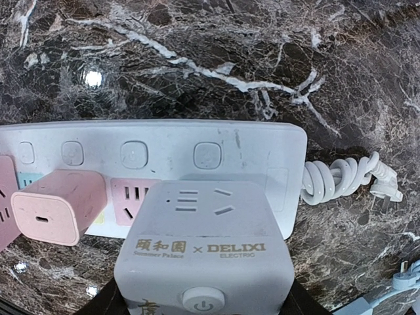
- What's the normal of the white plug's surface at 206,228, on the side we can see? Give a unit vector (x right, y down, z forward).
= x=0.03, y=-0.95, z=-0.31
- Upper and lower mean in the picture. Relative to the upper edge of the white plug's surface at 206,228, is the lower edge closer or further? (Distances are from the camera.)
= closer
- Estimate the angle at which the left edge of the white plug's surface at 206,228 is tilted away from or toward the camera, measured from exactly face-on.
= 3 degrees toward the camera
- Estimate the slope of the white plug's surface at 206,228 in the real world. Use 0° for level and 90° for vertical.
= 86 degrees
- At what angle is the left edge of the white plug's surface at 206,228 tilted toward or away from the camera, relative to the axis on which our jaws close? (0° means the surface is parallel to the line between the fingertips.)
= 2 degrees toward the camera
